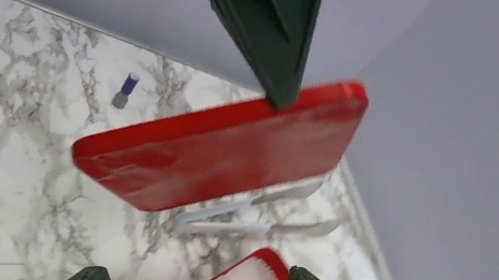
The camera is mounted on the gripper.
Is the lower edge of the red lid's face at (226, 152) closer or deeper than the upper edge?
deeper
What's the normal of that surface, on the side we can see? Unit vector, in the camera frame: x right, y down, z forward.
x=0.21, y=0.86, z=-0.47
